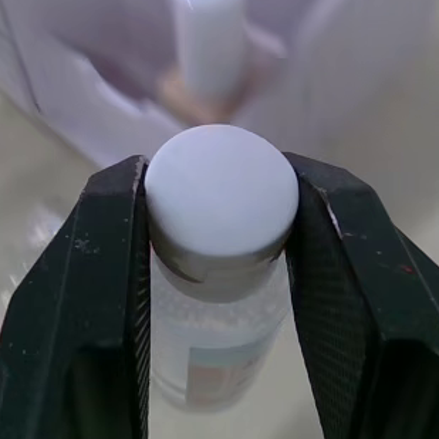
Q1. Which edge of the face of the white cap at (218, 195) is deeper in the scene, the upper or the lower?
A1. Upper

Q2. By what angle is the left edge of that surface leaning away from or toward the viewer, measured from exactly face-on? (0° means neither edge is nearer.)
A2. Toward by 2 degrees

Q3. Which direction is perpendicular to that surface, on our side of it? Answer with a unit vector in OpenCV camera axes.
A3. (0.03, -0.44, -0.90)

